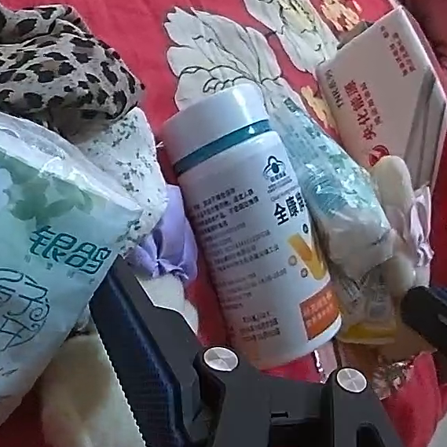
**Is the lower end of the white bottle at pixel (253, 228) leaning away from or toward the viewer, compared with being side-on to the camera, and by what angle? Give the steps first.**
Ends: lower (295, 360); upper (198, 99)
Axis, upper to lower (right, down, forward): [0.39, 0.92, 0.03]
Result: Away from the viewer by 4 deg.

